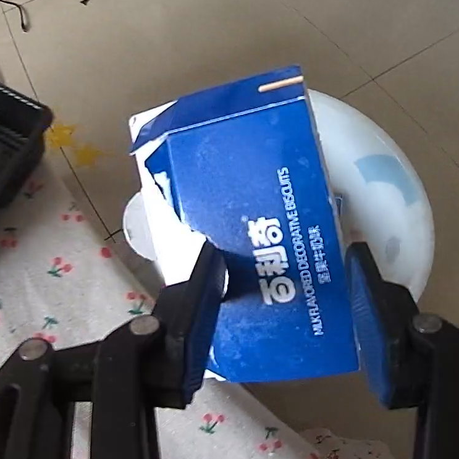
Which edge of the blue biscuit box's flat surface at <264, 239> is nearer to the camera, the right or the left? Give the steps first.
Normal (right, down, forward): (-0.29, 0.17, -0.94)
Result: The right edge.

